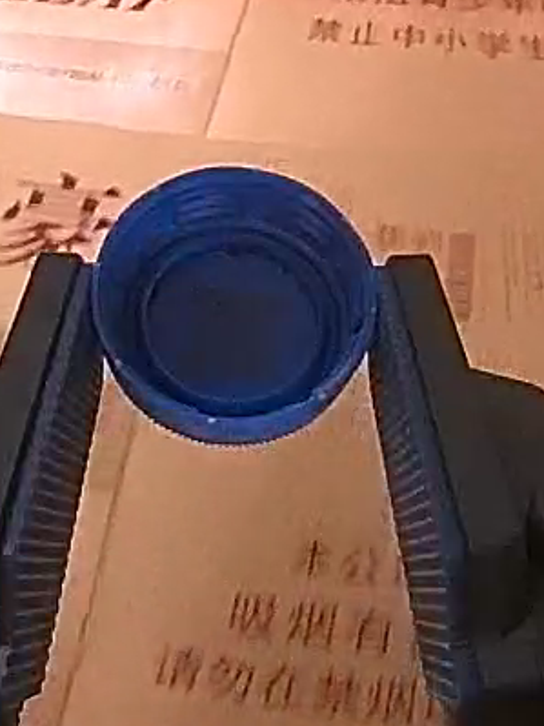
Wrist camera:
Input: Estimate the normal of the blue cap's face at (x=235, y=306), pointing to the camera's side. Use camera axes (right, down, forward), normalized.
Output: x=-0.04, y=0.03, z=-1.00
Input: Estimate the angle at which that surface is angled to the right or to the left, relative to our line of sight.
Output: 4° left.
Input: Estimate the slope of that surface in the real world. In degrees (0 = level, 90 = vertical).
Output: 27°.
